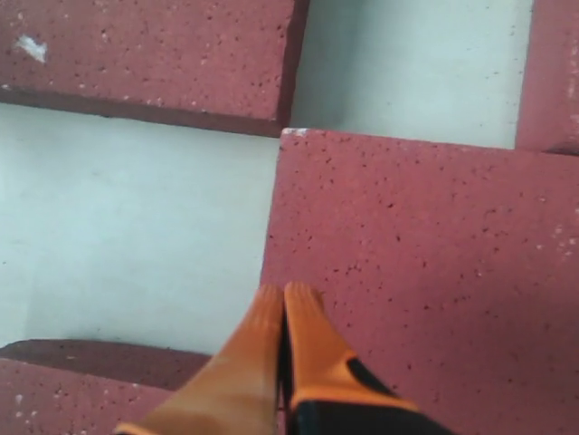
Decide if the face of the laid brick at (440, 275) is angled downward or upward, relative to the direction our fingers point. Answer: Upward
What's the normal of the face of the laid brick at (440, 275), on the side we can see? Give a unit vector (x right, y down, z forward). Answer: [-0.13, 0.00, -0.99]
